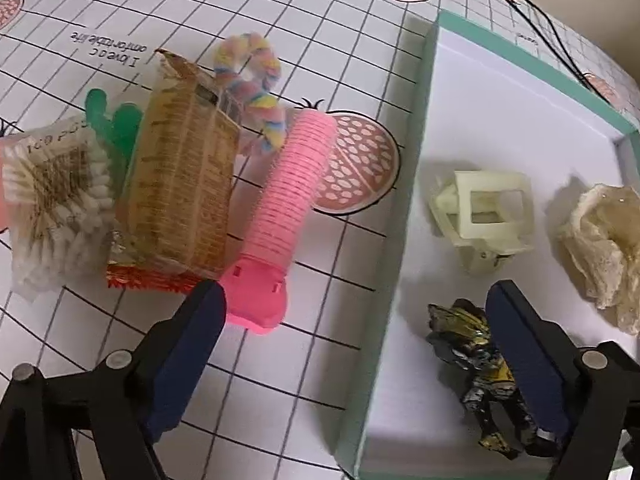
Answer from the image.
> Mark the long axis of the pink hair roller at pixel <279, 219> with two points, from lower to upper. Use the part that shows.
<243, 328> and <320, 111>
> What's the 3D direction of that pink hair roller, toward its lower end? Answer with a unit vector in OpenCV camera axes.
[-0.25, 0.88, -0.41]
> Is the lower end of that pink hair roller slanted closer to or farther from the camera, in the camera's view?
Closer to the camera.
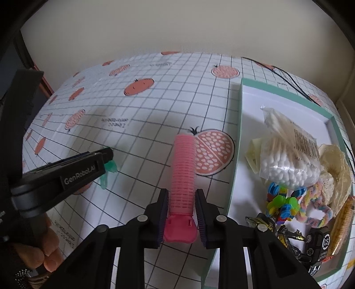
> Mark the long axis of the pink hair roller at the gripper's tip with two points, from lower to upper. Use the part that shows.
<180, 242> and <185, 134>
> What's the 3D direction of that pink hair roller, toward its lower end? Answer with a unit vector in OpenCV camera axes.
[-0.06, 0.84, -0.54]
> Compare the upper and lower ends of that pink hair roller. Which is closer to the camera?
The lower end.
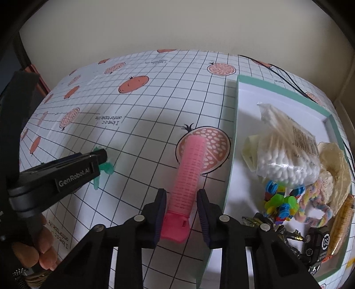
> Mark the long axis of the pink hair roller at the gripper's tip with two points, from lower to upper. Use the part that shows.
<171, 240> and <197, 135>
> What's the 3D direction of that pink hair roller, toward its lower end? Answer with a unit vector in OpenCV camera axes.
[-0.25, 0.81, -0.53]
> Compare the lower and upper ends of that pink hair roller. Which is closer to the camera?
The lower end.
